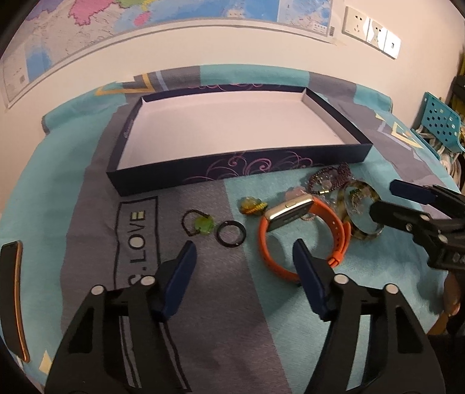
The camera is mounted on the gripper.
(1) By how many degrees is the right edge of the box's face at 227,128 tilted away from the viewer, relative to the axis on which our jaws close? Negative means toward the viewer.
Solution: 4
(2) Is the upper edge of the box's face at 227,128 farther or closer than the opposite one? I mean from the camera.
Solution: Farther
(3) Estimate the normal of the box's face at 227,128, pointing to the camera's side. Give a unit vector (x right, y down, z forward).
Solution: x=0.04, y=-0.60, z=-0.80
